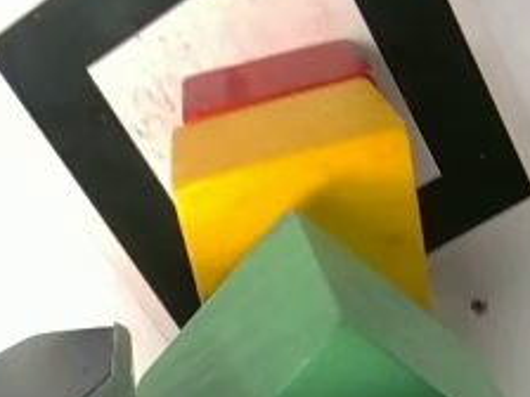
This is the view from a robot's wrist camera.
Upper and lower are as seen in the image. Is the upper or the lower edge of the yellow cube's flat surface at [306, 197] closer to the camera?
upper

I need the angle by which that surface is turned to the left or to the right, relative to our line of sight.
right by 4°

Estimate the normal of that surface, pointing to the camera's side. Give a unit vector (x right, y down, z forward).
(0.03, 0.31, -0.95)

